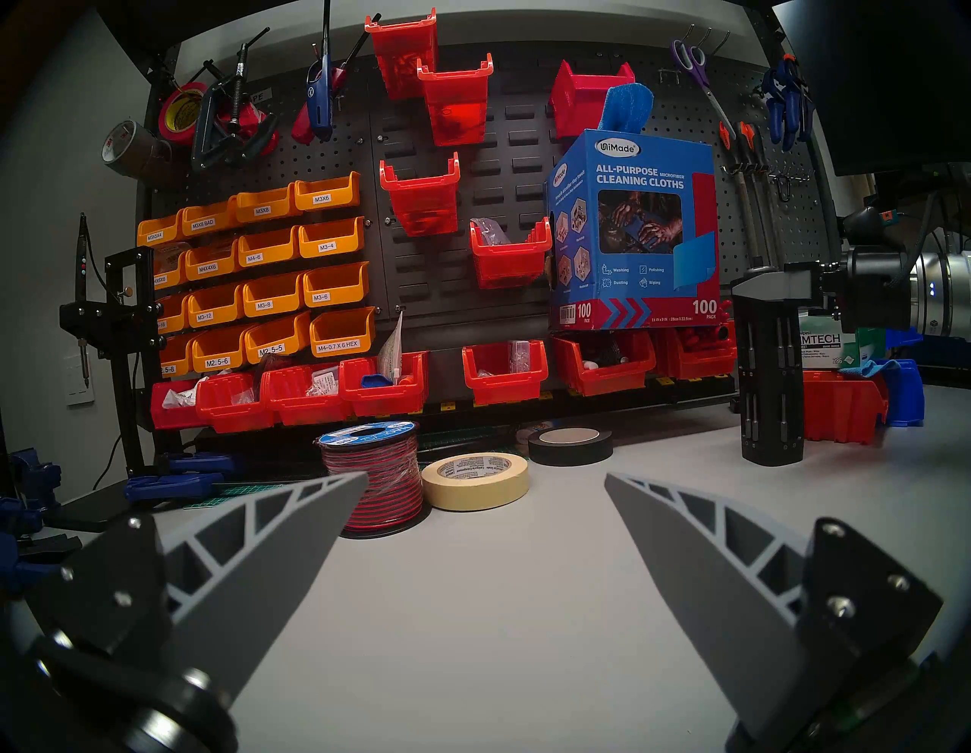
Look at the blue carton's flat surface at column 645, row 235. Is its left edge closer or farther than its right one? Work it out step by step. Normal (right, down, forward): (0.14, 0.13, -0.98)
Result: Closer
